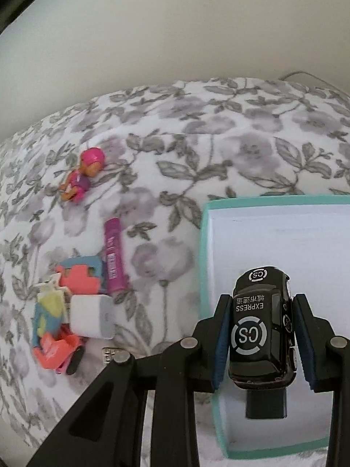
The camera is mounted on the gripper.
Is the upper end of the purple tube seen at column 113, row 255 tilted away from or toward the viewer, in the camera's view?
Away
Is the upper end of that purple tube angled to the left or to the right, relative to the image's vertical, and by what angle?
3° left
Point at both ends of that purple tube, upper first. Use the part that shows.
column 112, row 217 and column 117, row 293
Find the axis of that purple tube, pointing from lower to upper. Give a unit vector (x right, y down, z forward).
x=-0.14, y=-0.89, z=0.44
